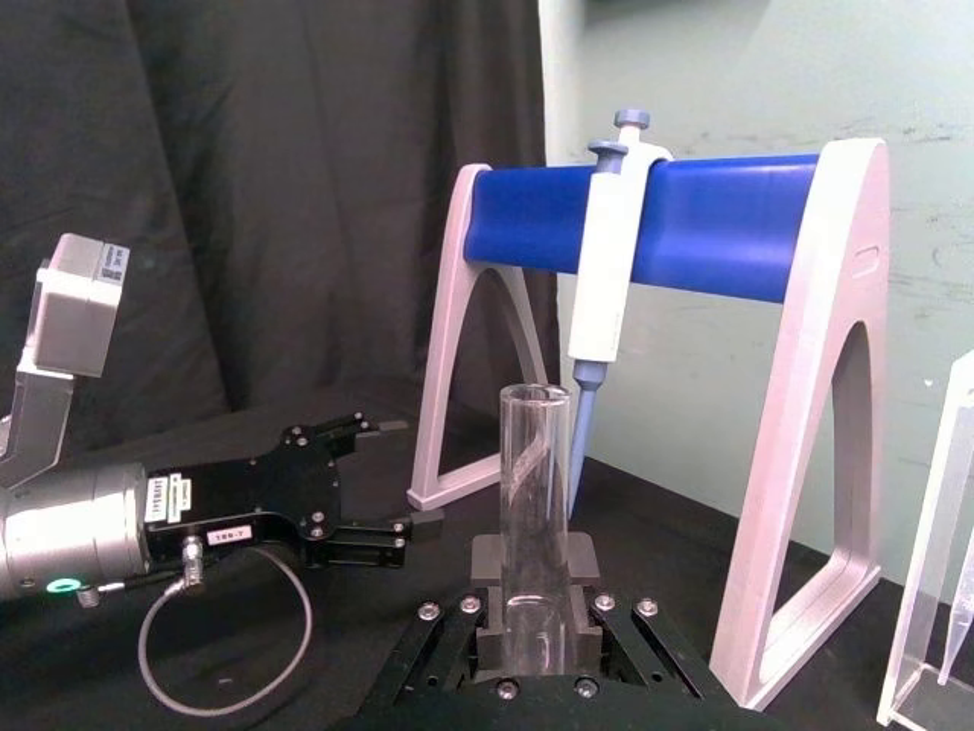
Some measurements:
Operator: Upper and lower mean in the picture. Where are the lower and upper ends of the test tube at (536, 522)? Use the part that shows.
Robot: (540, 676) and (531, 384)
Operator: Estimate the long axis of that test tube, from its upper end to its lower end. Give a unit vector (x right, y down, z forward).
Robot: [0.04, 0.99, 0.13]
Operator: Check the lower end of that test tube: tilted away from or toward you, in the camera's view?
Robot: Away
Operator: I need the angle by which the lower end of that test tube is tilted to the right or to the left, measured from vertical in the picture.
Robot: Right by 2 degrees
